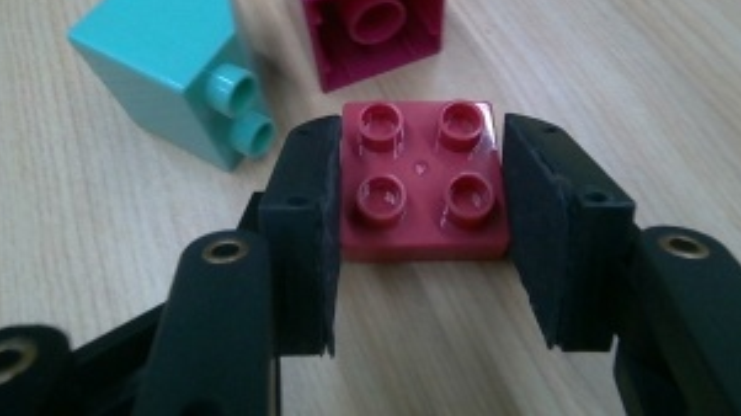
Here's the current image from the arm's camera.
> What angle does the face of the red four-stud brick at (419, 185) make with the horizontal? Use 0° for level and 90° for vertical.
3 degrees
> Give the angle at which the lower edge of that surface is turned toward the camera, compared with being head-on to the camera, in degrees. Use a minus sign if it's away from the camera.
23
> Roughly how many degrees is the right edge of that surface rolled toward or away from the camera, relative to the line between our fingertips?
0 degrees
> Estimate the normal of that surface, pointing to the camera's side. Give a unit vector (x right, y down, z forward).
x=-0.01, y=-0.34, z=-0.94
